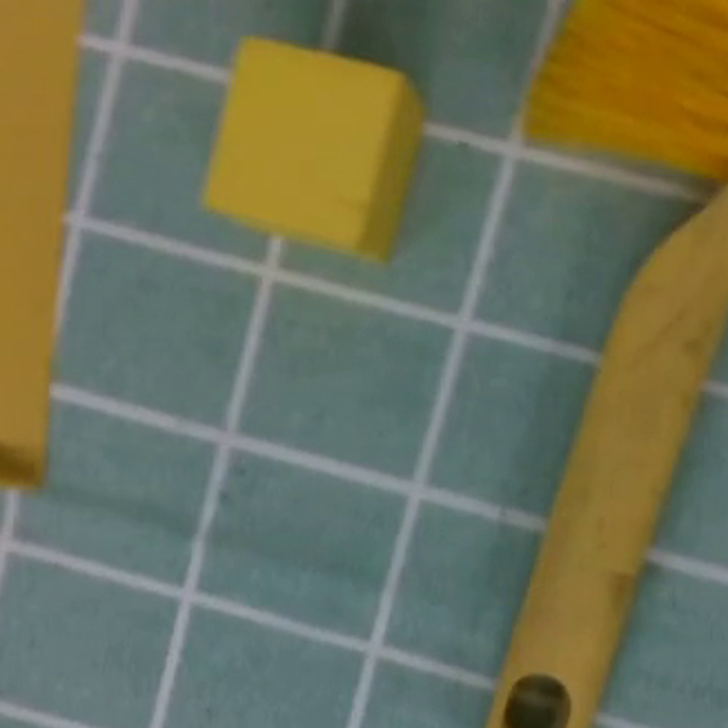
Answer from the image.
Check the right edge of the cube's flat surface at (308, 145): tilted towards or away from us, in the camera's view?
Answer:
Towards
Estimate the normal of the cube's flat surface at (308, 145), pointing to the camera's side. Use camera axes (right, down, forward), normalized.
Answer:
(-0.18, 0.01, -0.98)
